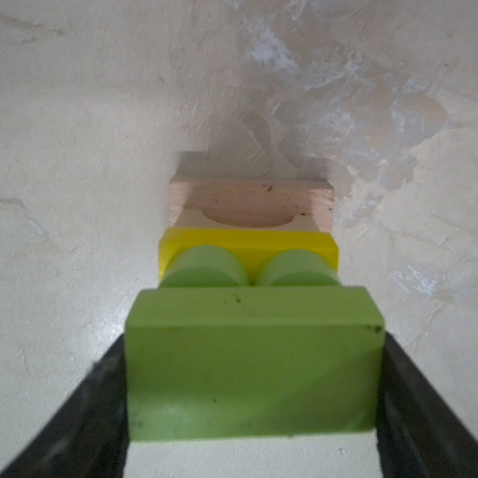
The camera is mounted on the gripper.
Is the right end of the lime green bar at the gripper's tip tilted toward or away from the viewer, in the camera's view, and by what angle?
3° away from the viewer
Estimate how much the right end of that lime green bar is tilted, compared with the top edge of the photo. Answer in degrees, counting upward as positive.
1
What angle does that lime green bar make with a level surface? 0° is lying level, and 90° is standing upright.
1°
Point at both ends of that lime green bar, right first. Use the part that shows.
(390, 362) and (119, 368)
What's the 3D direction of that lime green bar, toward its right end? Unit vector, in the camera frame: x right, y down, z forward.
[1.00, 0.00, 0.01]
